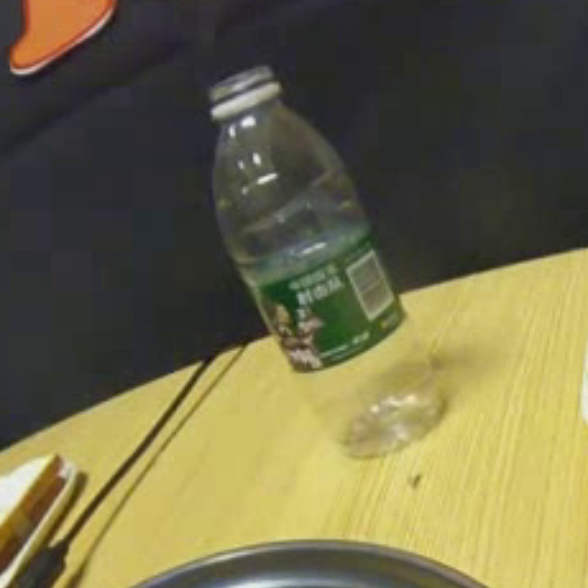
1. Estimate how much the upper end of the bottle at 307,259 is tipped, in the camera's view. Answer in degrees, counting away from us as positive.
-5
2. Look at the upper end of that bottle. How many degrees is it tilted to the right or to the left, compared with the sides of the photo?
24° to the left.
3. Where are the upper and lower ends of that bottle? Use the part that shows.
236,75 and 400,446
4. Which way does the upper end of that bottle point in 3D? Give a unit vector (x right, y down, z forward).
(-0.43, -0.89, -0.11)
